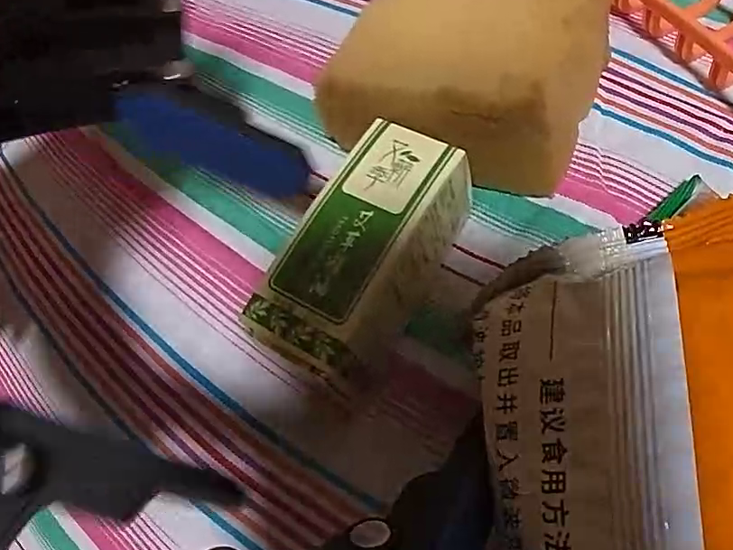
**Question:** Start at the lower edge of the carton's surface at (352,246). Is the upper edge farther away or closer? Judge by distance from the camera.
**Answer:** farther away

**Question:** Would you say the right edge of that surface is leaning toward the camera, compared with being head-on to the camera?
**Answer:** yes

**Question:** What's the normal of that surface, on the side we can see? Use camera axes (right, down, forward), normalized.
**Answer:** x=-0.25, y=-0.42, z=-0.87

